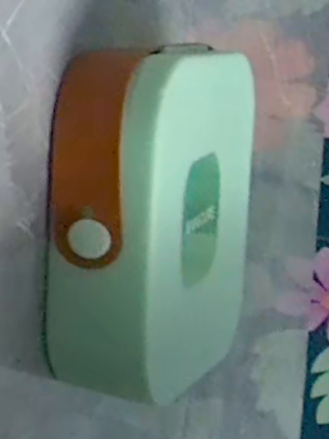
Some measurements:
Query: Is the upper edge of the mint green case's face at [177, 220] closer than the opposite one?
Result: Yes
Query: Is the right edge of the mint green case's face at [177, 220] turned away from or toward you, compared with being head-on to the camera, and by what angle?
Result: Away by 74 degrees
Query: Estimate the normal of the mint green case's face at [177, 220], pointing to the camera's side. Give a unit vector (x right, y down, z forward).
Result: (0.96, 0.11, -0.28)
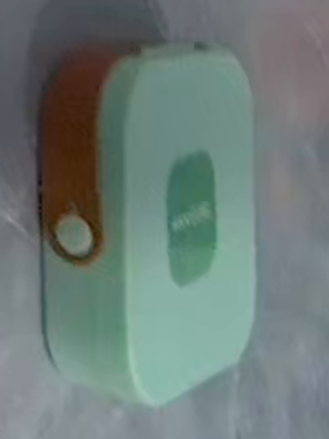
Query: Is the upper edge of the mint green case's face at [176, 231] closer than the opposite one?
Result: Yes
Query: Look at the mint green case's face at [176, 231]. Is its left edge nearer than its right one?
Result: Yes
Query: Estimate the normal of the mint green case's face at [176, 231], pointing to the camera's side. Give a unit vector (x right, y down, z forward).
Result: (0.92, 0.11, -0.39)
